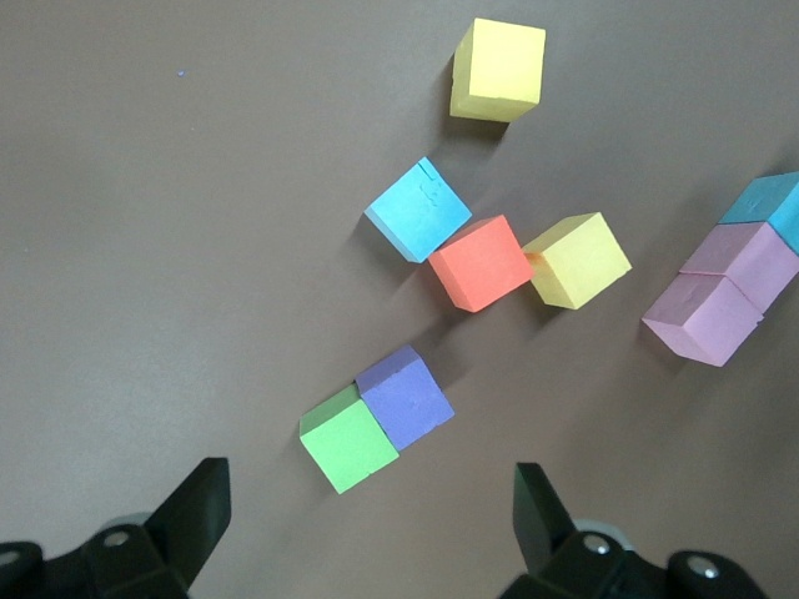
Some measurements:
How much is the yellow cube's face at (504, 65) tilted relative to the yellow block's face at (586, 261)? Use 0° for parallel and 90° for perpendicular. 1°
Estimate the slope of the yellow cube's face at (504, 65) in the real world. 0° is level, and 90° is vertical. 0°
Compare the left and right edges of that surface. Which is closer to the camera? left
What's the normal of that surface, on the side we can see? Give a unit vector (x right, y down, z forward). x=0.15, y=0.09, z=-0.99
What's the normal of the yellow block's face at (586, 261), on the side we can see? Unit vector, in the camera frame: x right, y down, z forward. x=0.16, y=0.08, z=-0.98
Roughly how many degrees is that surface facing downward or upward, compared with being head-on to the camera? 1° down
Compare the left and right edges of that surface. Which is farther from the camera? right
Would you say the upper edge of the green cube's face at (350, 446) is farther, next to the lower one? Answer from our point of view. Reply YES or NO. NO
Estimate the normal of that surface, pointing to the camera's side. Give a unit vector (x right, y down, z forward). x=0.14, y=0.08, z=-0.99
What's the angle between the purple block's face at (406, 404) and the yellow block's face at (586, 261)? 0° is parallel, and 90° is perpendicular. 1°
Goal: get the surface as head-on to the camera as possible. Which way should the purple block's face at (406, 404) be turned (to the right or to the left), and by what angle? turn it 9° left
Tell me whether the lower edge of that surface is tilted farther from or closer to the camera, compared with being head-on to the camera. farther
